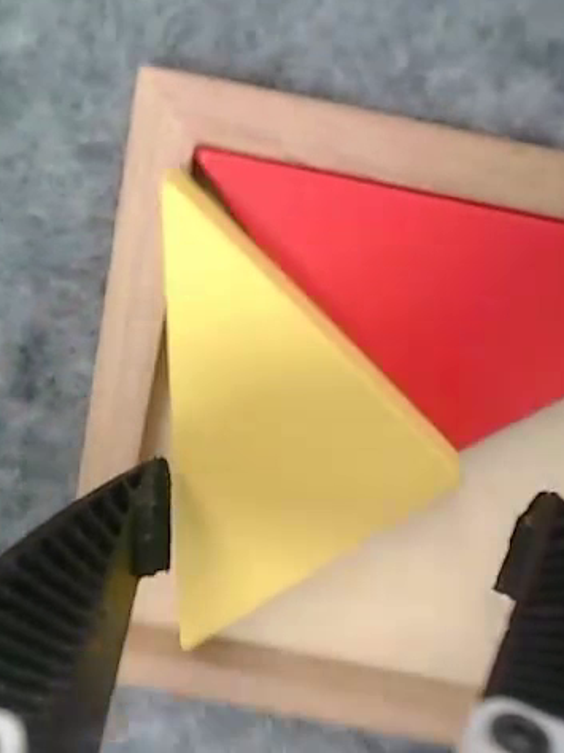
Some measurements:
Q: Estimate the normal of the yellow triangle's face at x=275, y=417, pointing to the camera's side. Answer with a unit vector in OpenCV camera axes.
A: [0.01, 0.40, -0.92]
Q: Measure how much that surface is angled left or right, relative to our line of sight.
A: 0 degrees
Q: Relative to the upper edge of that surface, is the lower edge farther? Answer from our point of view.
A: Yep
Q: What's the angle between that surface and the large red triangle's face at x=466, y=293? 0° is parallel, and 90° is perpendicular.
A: 3 degrees
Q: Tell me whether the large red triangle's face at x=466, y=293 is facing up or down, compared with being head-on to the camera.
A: Down
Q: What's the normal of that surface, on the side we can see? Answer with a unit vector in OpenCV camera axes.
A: [0.06, 0.40, -0.91]
